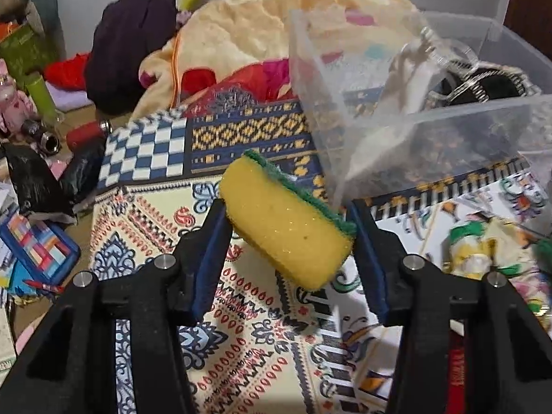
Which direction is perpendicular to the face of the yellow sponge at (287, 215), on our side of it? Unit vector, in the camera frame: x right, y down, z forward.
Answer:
(-0.11, -0.46, -0.88)
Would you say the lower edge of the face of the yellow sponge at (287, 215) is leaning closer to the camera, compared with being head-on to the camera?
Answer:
Yes
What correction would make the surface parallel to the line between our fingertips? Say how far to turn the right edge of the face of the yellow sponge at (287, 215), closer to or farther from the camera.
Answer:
Turn it 5 deg farther from the camera
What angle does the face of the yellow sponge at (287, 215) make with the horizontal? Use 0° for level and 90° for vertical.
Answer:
5 deg
